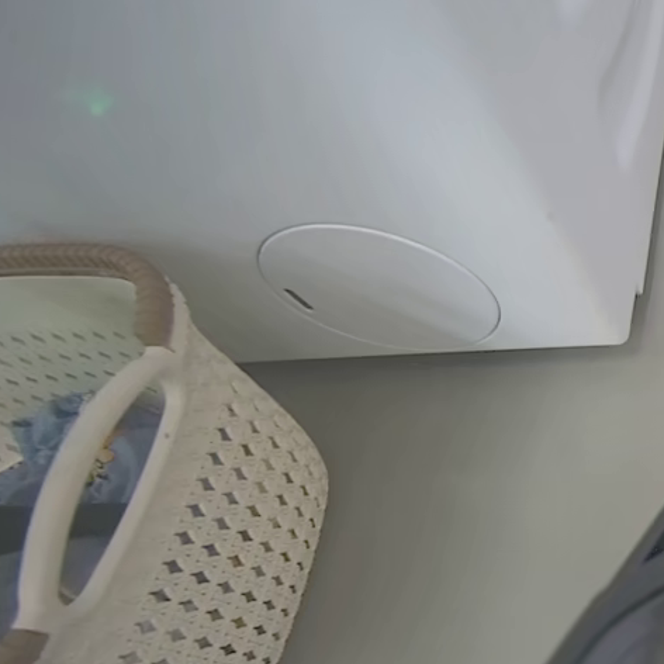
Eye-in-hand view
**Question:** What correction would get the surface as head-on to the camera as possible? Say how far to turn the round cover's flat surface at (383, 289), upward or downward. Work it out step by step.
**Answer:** Normal (right, down, forward): x=-0.29, y=0.84, z=-0.45
Result: Turn it up by 58°

